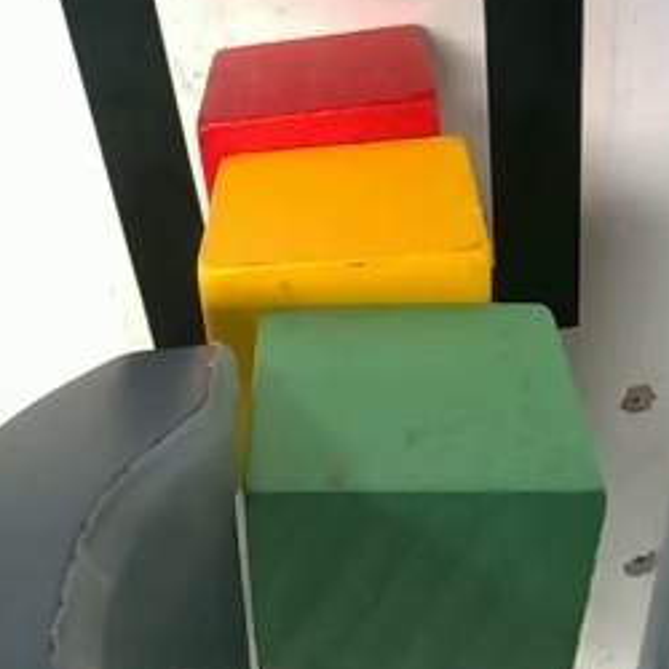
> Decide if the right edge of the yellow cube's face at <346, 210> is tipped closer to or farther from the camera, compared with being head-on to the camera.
closer to the camera
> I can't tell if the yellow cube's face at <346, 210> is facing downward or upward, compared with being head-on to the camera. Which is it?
upward
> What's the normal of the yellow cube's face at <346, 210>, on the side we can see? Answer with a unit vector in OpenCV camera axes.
(-0.08, -0.83, -0.55)
